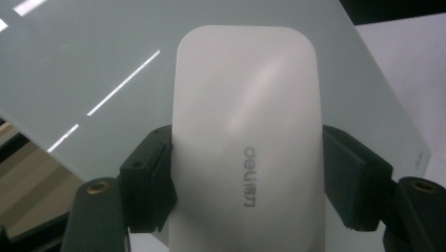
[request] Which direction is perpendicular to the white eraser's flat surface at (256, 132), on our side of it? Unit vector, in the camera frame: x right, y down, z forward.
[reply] x=0.02, y=-0.17, z=-0.99
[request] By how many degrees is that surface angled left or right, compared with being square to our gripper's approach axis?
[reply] 2 degrees right
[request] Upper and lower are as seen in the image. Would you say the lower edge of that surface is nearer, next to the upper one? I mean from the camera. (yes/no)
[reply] Yes
